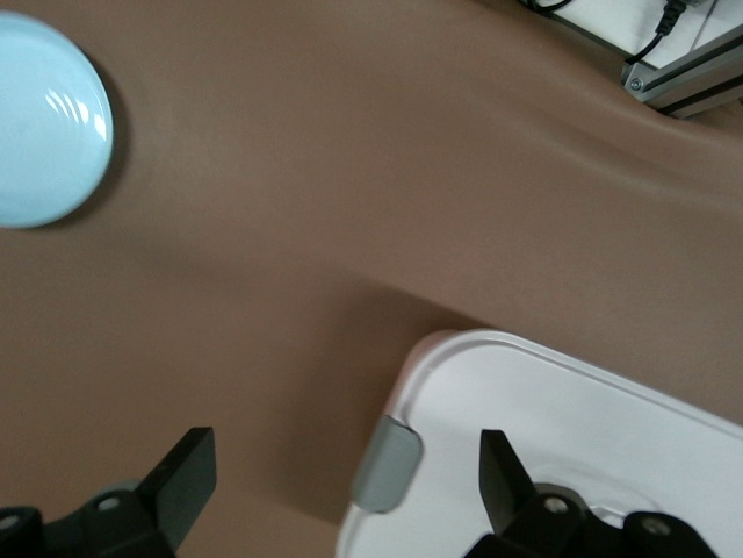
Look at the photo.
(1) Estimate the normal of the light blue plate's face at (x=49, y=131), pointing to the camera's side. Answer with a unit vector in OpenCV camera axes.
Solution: (0.02, 0.08, -1.00)
